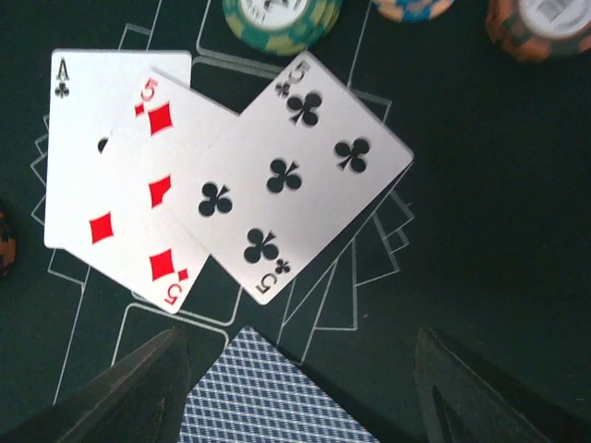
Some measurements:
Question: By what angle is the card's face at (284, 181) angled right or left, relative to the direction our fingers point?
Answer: 4° left.

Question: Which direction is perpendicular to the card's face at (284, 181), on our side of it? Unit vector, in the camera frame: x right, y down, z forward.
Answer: (-0.08, -0.01, -1.00)

